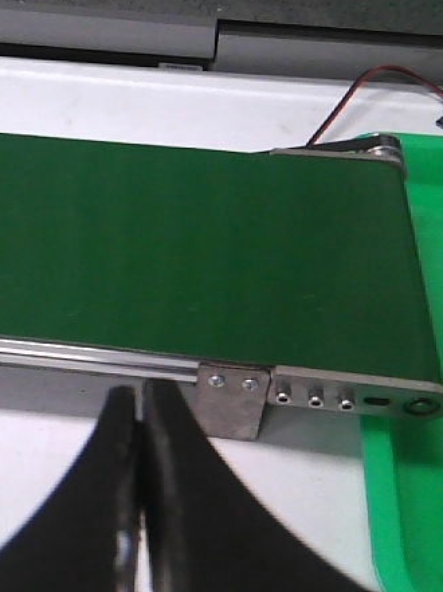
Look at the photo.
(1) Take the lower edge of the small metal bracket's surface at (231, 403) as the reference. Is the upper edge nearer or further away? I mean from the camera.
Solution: Nearer.
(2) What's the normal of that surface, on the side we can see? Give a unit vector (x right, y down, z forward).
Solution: (-0.06, 0.80, -0.60)
